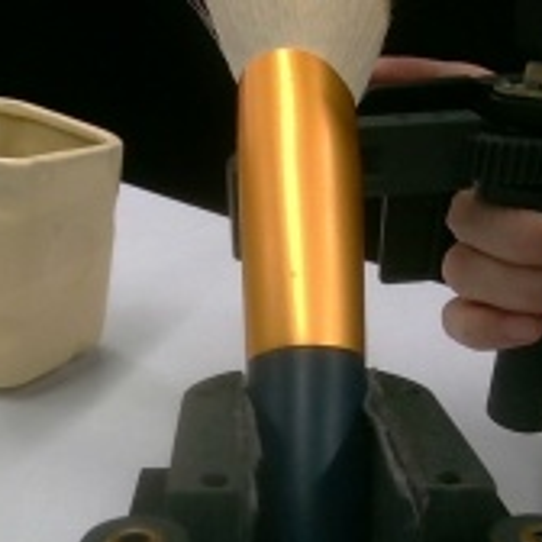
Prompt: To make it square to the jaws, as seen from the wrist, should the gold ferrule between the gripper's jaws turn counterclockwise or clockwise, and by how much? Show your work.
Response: Ends: upper [291, 47]; lower [311, 354]
Axis, lower to upper (right, down, forward): x=-0.05, y=-0.94, z=0.34
Fingers: x=-0.05, y=-0.14, z=0.99
Result: Turn it 3 deg clockwise

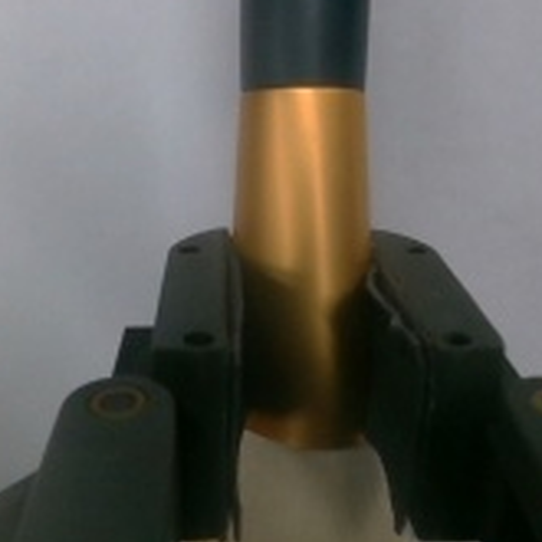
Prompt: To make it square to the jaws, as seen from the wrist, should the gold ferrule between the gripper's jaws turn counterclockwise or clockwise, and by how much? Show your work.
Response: Ends: upper [300, 88]; lower [306, 448]
Axis, lower to upper (right, down, forward): x=-0.02, y=-0.99, z=-0.15
Fingers: x=-0.06, y=-0.34, z=0.94
Result: Turn it 2 deg clockwise

